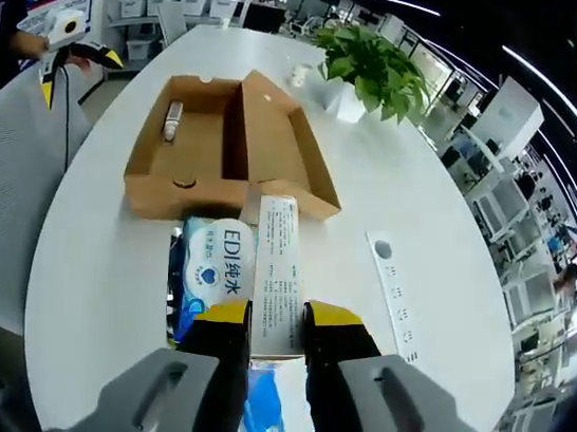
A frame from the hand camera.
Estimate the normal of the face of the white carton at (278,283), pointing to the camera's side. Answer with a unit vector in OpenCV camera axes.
x=0.15, y=-0.68, z=-0.71
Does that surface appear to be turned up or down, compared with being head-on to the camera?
up
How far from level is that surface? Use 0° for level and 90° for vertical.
14°
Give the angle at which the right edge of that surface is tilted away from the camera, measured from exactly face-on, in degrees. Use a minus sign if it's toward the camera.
8
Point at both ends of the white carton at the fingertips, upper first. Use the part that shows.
(280,196) and (274,358)
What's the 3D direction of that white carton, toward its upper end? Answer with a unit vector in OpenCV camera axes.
x=0.00, y=-0.72, z=0.69
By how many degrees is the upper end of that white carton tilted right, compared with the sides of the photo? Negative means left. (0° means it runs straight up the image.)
2
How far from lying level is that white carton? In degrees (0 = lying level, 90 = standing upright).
9°
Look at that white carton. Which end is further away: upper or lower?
upper
